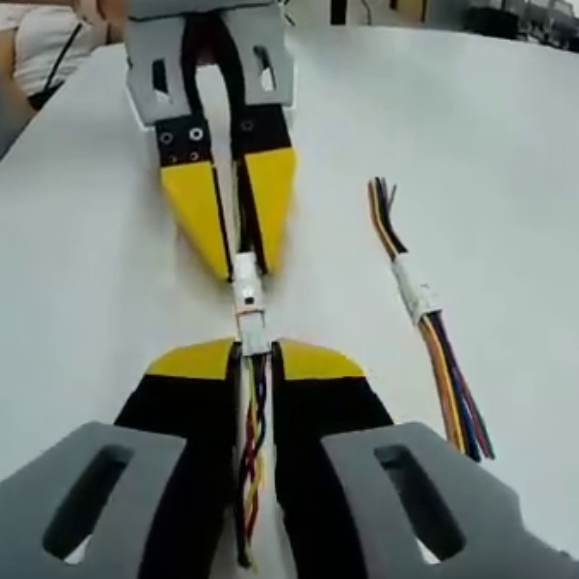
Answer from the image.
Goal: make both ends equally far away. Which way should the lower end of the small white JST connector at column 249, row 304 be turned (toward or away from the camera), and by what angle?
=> turn it away from the camera by 5 degrees
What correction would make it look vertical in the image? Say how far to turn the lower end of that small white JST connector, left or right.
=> turn it left by 7 degrees
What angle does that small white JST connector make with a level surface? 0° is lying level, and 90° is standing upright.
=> 29 degrees
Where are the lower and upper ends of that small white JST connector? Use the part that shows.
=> column 255, row 355 and column 243, row 253
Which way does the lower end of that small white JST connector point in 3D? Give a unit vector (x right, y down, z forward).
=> [0.15, 0.98, -0.11]
